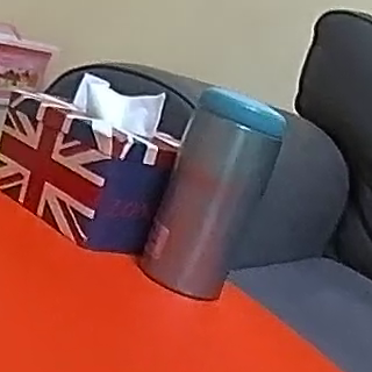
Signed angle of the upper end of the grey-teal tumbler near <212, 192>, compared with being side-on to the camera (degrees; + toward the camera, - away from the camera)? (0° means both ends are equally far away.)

10

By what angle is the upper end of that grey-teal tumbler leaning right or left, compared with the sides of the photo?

20° right

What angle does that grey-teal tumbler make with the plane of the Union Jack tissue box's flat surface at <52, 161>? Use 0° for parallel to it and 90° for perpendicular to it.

0°

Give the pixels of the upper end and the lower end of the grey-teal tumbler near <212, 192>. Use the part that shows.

<246, 96> and <175, 290>

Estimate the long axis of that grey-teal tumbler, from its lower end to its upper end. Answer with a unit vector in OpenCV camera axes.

x=0.34, y=-0.93, z=-0.18

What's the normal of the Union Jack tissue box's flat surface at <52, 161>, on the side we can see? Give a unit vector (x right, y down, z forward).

x=-0.71, y=-0.12, z=-0.69

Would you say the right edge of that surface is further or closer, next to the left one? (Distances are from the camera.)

closer

